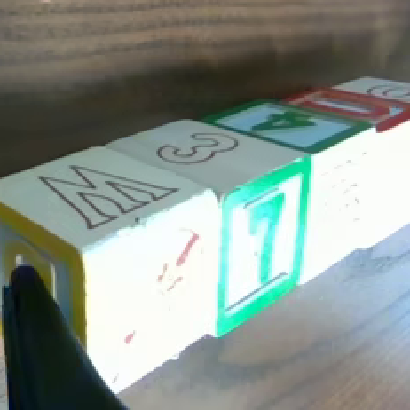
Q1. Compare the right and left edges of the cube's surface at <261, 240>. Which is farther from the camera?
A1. The right edge

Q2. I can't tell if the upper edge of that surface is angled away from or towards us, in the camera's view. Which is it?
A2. Towards us

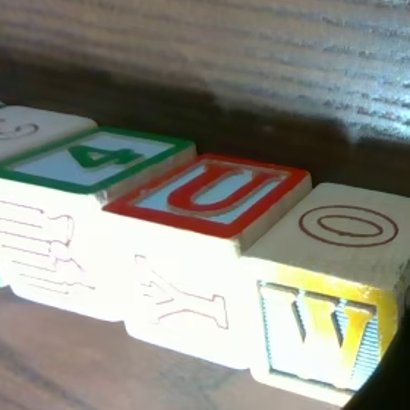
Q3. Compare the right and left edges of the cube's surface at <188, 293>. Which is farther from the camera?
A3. The left edge

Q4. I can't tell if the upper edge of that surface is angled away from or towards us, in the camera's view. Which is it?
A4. Towards us

